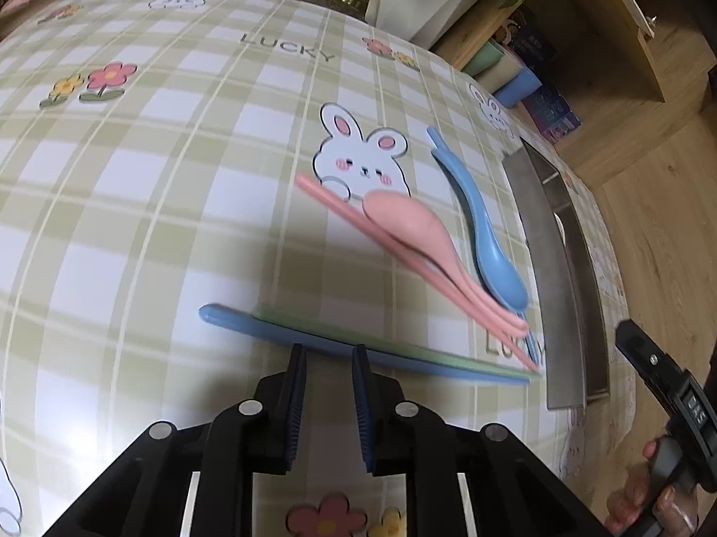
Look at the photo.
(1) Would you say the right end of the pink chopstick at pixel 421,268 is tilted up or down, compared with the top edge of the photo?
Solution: Down
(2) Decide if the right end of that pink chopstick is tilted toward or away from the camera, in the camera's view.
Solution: Away
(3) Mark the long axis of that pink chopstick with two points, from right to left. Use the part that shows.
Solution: 538,368 and 295,176
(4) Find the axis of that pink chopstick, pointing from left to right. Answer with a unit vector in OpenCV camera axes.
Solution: (0.80, 0.57, 0.19)
